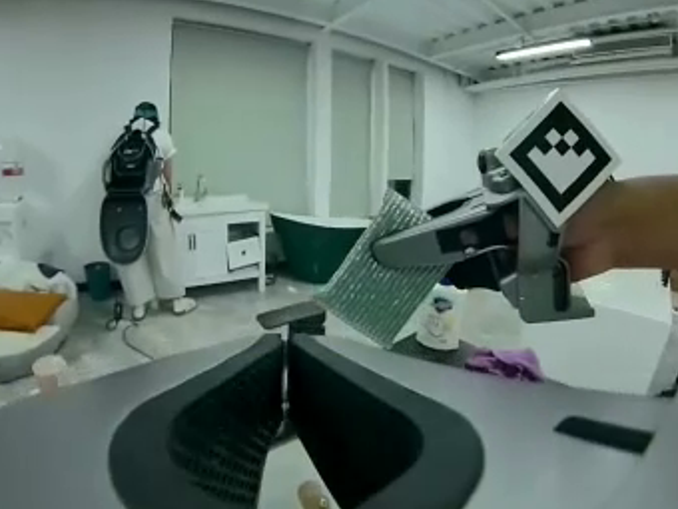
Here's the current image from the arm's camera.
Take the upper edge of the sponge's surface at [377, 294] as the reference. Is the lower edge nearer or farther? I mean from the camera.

Farther

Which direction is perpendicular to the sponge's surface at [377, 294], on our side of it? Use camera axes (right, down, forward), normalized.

x=-0.12, y=0.25, z=-0.96

